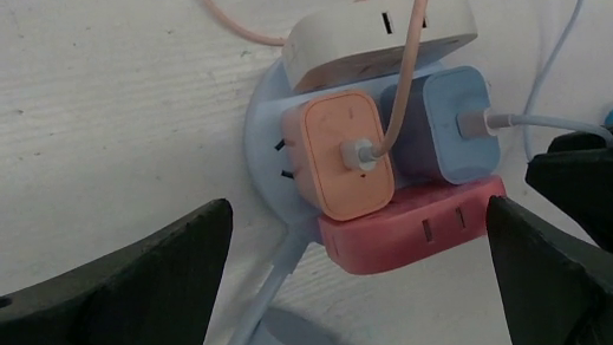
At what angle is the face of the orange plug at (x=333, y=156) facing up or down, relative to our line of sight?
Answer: 3 degrees down
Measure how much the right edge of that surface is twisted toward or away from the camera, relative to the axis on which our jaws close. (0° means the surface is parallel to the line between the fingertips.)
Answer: 21 degrees away from the camera
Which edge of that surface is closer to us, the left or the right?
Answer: the left edge
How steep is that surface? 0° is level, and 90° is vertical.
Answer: 1 degree
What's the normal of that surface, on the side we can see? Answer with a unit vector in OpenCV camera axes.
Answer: x=0.21, y=0.09, z=-0.97
